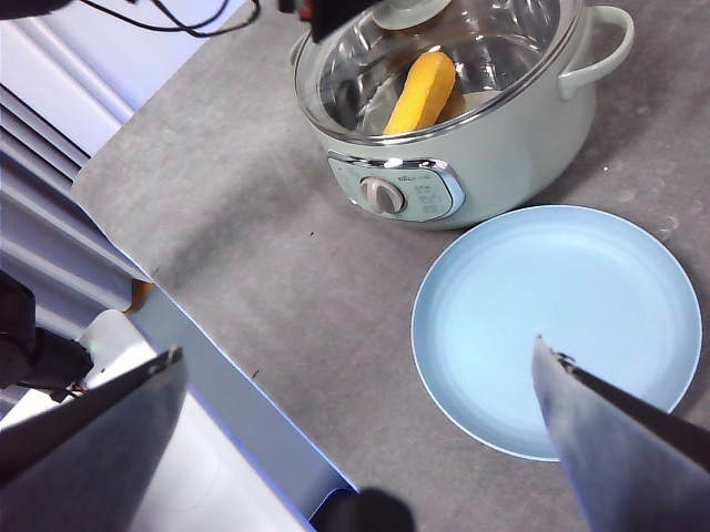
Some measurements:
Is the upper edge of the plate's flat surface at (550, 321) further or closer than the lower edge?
Further.

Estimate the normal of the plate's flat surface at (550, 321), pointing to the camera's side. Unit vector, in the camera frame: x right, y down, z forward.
x=-0.39, y=-0.48, z=-0.78

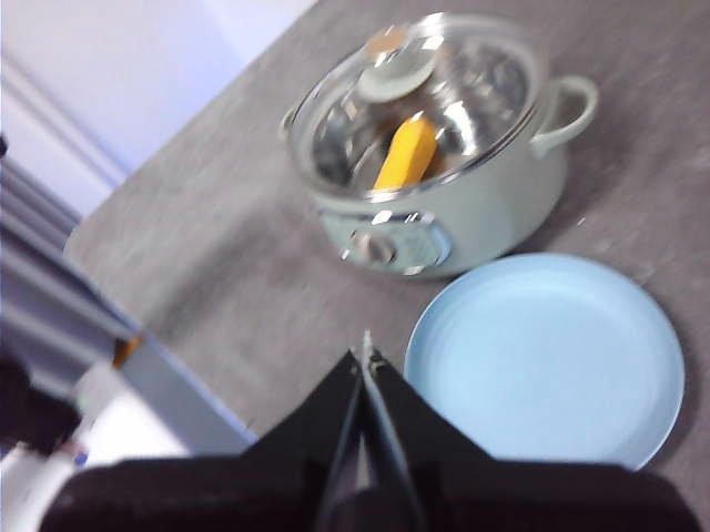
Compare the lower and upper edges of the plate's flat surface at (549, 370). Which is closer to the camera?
The lower edge.

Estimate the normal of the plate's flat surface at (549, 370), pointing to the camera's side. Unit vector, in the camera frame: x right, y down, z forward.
x=-0.37, y=-0.57, z=-0.73

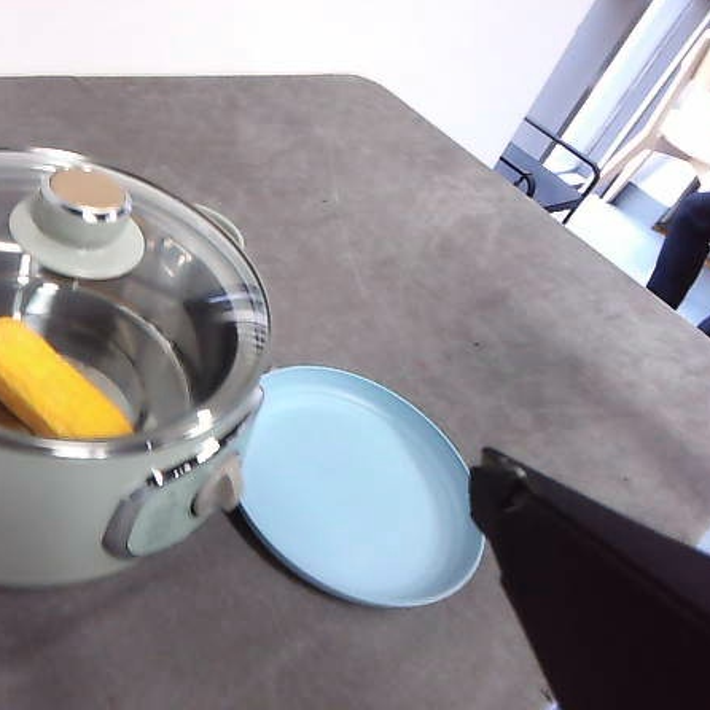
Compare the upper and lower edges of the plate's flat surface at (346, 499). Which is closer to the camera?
The lower edge.

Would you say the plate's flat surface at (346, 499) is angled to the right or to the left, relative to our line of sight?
Right.

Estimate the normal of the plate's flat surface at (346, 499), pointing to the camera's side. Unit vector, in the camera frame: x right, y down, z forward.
x=0.39, y=-0.69, z=-0.61

